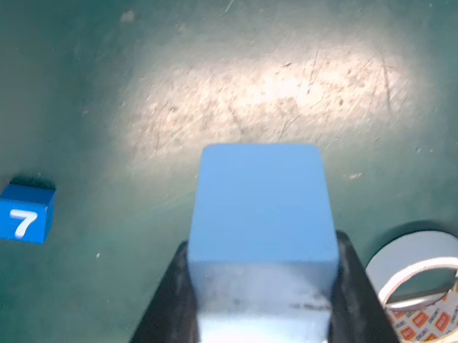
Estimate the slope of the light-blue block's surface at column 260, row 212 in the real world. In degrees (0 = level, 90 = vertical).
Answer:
78 deg
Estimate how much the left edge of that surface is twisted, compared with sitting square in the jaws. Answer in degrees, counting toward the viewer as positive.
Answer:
1
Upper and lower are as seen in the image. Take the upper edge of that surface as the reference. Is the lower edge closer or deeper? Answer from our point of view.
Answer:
Closer
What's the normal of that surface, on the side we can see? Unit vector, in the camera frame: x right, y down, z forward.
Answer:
x=-0.02, y=-0.65, z=-0.76
